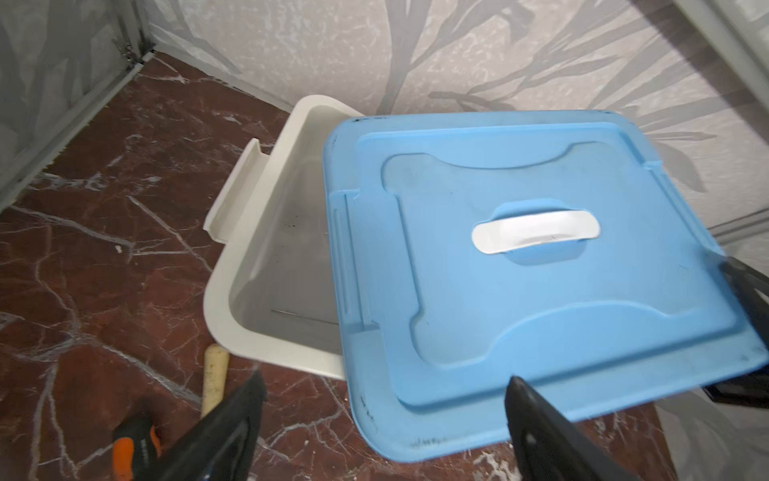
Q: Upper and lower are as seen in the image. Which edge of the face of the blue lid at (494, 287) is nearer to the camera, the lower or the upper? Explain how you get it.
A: Normal (right, down, forward): x=0.13, y=-0.41, z=-0.90
Result: The lower edge
